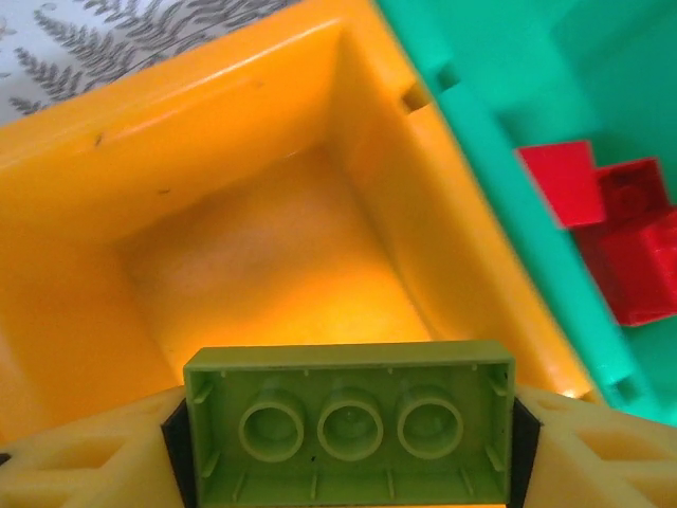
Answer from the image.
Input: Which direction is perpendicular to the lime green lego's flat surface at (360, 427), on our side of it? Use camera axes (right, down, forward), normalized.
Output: [-0.04, 0.13, -0.99]
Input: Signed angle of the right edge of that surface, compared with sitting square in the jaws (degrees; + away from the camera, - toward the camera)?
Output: -1
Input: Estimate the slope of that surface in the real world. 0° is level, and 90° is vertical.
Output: 16 degrees
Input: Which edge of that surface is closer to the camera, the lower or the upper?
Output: The upper edge
